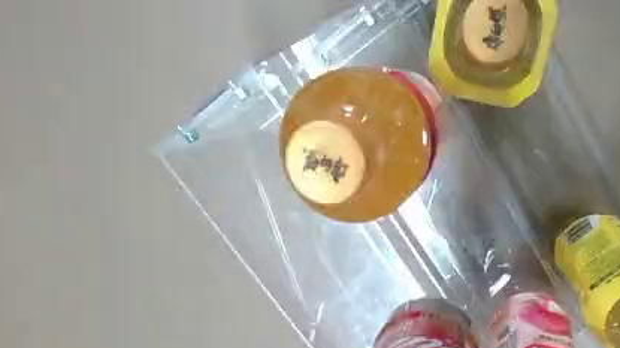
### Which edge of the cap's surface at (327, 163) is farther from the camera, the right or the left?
the left edge

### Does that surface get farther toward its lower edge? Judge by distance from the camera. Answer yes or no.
yes

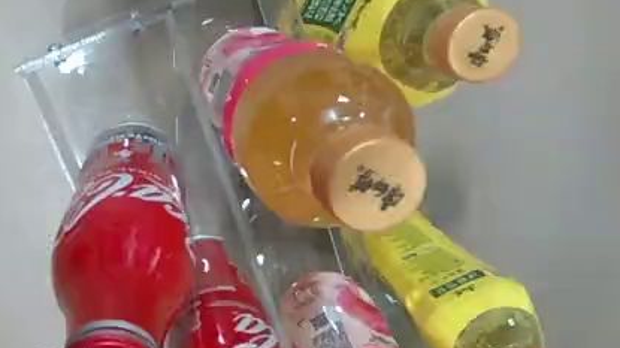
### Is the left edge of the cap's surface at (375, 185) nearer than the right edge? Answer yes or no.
yes

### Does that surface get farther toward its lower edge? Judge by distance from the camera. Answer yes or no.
yes

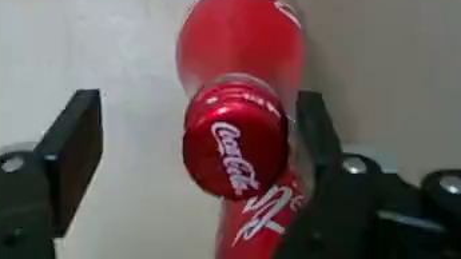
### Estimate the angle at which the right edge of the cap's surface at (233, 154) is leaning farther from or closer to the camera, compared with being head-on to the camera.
2° closer to the camera

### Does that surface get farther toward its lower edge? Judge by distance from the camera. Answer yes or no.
yes

